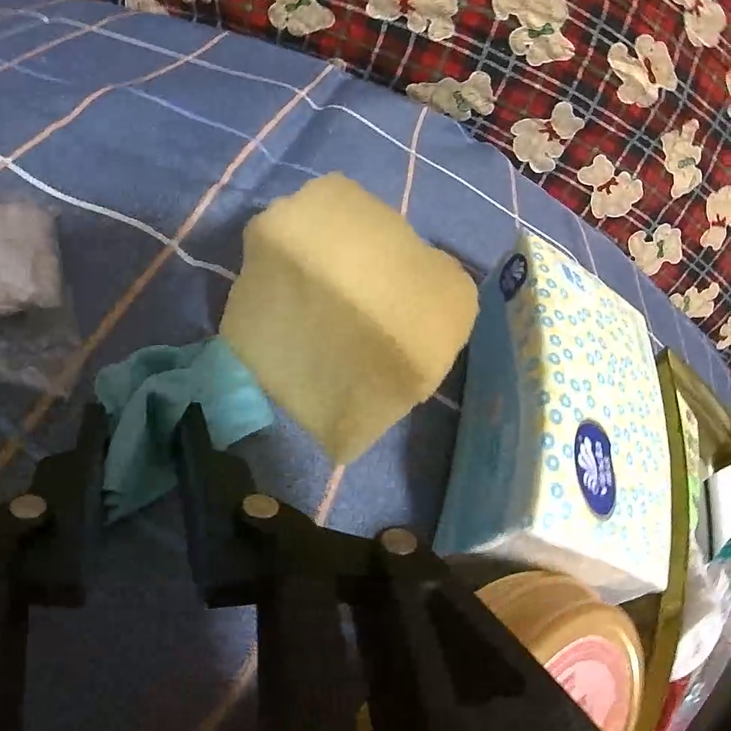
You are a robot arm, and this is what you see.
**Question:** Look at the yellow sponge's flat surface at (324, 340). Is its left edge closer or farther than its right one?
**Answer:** farther

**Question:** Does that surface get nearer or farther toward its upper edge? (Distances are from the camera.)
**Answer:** nearer

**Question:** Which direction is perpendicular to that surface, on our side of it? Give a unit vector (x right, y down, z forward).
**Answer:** (-0.44, 0.53, -0.72)

